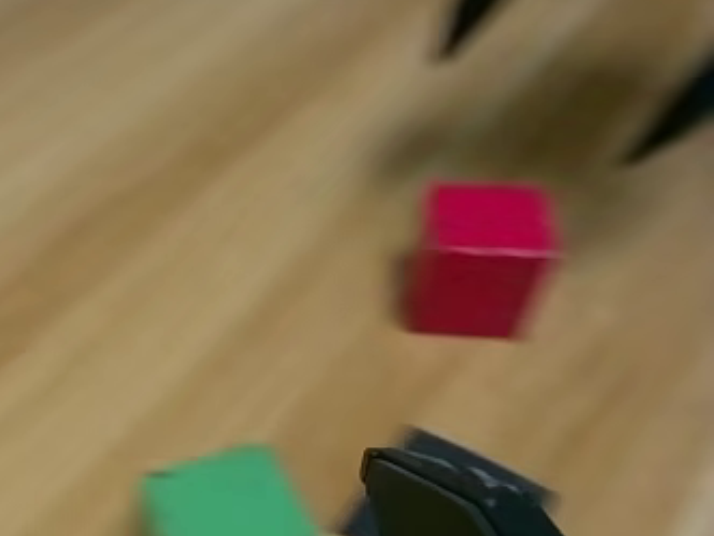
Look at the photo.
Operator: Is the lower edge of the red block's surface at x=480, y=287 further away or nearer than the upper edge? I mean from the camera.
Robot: further away
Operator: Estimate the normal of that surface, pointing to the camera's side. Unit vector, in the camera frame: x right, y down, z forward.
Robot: (0.02, 0.56, -0.83)
